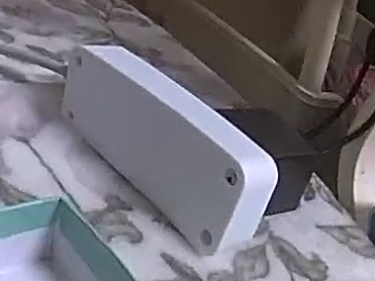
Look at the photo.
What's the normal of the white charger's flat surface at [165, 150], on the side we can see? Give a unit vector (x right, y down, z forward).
(-0.63, 0.09, -0.77)
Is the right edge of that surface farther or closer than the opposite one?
Closer.
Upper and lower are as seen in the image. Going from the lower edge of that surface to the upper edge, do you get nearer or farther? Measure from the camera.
Nearer.
